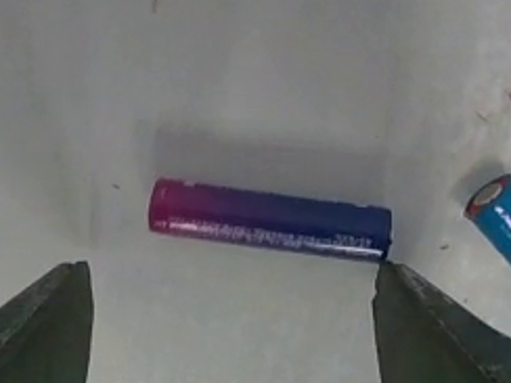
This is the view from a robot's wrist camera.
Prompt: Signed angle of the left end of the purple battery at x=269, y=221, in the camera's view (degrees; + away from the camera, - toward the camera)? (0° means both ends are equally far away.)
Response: -2

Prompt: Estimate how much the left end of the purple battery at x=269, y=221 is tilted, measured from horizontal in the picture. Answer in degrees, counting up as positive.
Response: 8

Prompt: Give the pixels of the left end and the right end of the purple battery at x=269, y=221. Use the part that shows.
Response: x=149, y=205 and x=391, y=238

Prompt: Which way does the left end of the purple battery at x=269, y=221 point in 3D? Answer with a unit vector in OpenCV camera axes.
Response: [-0.99, -0.14, -0.01]

